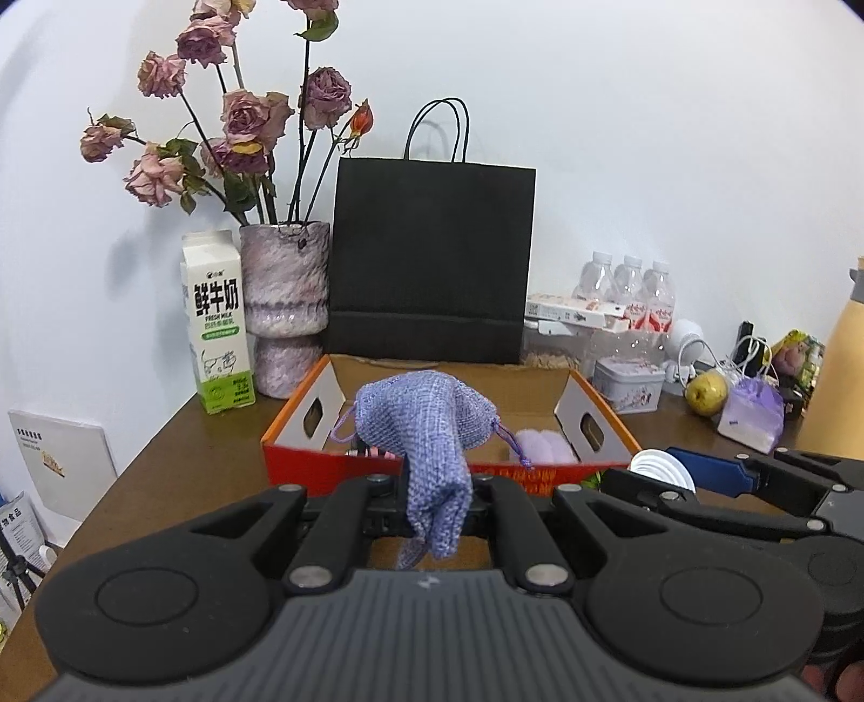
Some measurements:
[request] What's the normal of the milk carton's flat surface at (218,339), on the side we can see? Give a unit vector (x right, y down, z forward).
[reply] x=0.66, y=0.26, z=-0.71
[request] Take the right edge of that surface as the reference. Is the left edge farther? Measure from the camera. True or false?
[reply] false
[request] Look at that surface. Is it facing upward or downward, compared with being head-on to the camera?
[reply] downward
